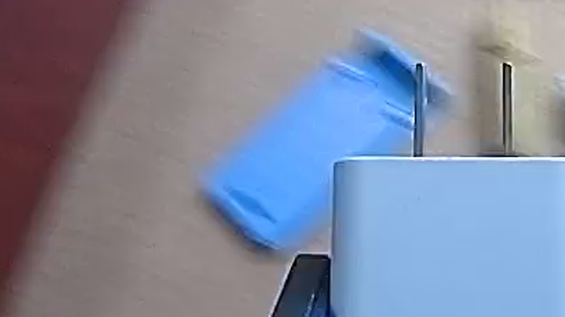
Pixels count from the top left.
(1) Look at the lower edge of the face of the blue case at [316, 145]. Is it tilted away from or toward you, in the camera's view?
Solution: Toward
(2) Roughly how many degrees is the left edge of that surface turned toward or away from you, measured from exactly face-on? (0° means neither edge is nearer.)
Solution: Away by 14 degrees
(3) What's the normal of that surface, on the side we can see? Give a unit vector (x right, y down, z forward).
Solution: (-0.24, -0.44, -0.87)
